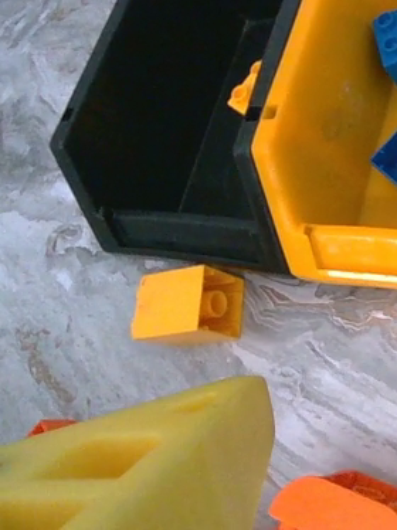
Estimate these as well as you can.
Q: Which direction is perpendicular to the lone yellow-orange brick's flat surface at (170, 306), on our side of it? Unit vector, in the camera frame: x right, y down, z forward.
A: x=-0.66, y=-0.27, z=-0.70
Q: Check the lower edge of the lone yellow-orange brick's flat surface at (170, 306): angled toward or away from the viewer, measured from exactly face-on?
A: Toward
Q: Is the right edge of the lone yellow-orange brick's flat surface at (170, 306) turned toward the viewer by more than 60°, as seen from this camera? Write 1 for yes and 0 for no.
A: 0
